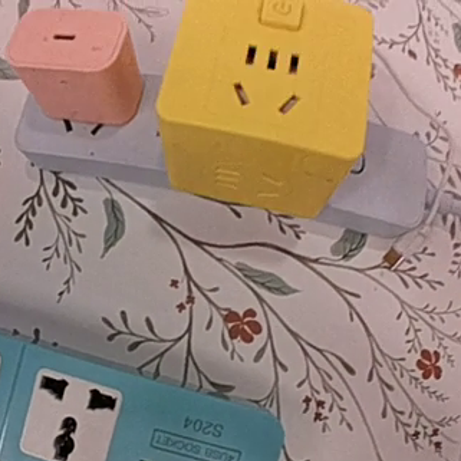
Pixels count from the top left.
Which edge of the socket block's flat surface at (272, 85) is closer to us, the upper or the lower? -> The lower edge.
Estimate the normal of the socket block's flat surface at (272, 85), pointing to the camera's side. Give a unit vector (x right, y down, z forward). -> [0.06, -0.25, -0.97]
